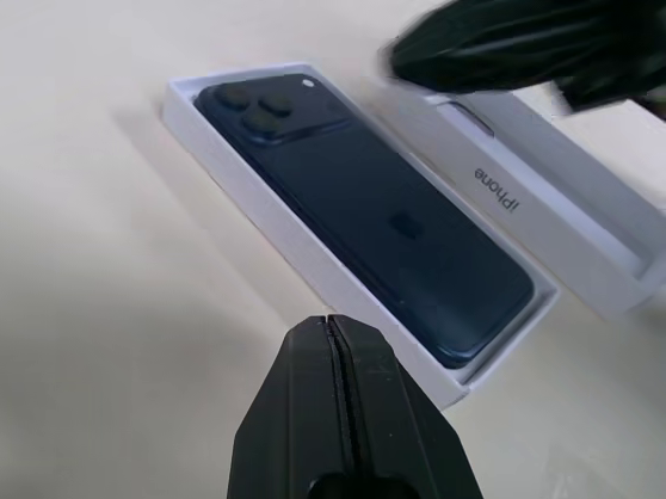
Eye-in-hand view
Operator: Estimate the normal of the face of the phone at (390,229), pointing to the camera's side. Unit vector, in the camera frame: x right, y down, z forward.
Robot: x=0.41, y=-0.63, z=-0.66
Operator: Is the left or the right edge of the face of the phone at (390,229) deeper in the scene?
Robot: right
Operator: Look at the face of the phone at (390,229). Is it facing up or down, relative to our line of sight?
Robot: up
